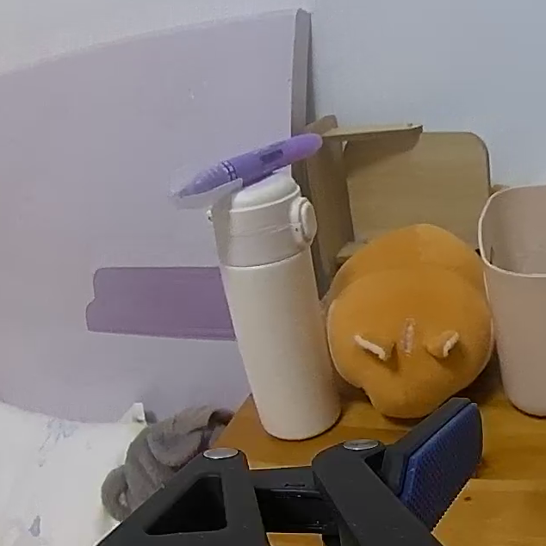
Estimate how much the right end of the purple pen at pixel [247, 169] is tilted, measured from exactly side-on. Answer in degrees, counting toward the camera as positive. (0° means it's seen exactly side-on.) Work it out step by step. Ends: right [322, 139]; left [174, 200]
Axis, left to right (right, down, forward): (0.66, -0.39, 0.65)
Result: -43
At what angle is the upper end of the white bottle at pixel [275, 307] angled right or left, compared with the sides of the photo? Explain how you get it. Ends: upper [253, 175]; lower [307, 437]
Result: 11 degrees left.
